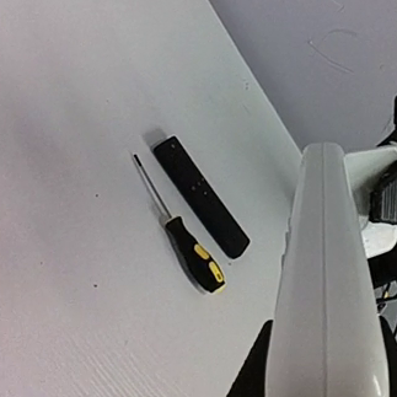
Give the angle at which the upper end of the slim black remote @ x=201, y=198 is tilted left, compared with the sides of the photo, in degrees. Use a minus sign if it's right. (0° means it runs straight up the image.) 36
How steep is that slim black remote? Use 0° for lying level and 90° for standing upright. 0°
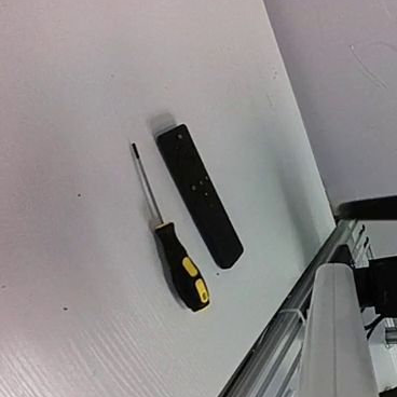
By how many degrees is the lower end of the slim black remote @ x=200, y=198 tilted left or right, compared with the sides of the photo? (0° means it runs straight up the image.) Right by 27°
